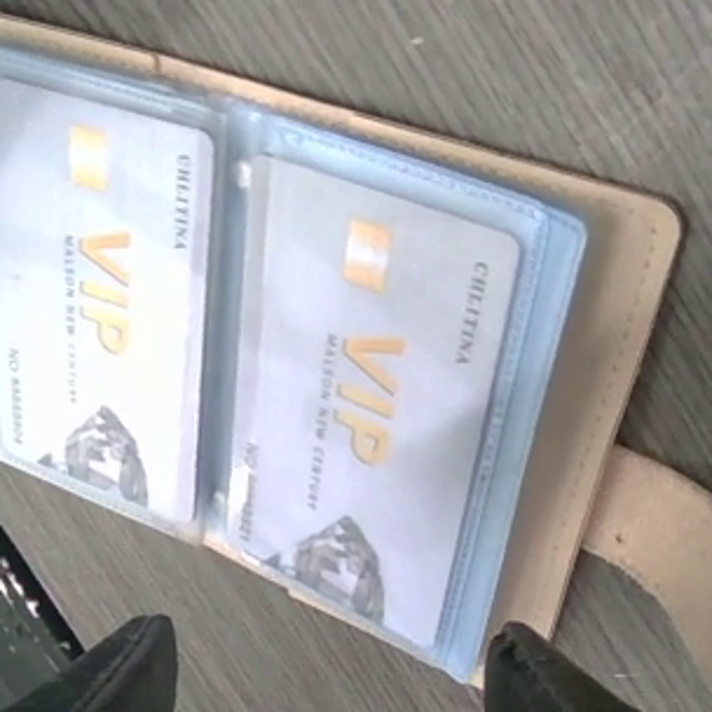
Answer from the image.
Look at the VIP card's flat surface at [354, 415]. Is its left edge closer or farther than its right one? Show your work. Normal (right, down, forward): (-0.53, 0.30, -0.79)
Result: farther
